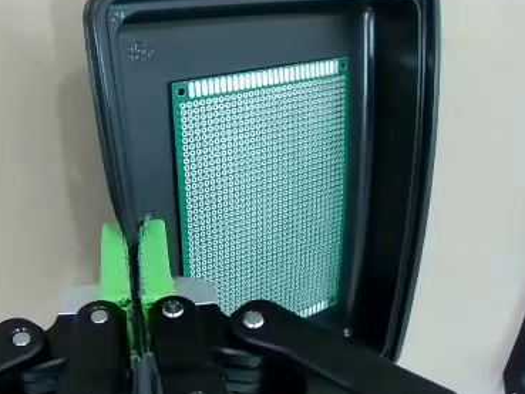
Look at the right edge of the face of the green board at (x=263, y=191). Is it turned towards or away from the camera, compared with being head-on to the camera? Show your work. Normal (right, down, forward): (0.52, 0.33, -0.79)
Result: Away from the camera
